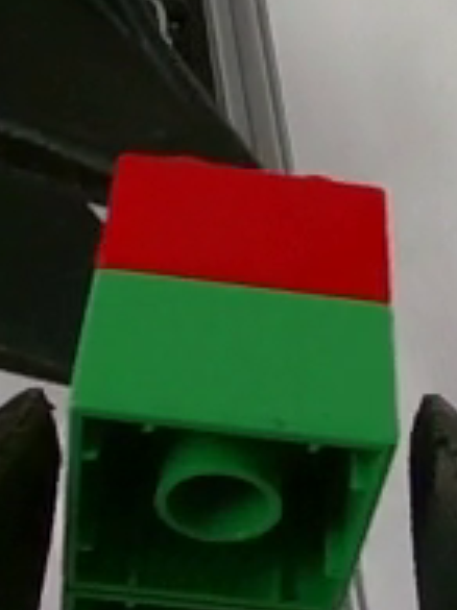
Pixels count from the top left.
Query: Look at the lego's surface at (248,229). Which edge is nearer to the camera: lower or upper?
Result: the lower edge
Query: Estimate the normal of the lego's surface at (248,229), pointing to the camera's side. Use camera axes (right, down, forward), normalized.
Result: (0.06, -0.68, -0.73)
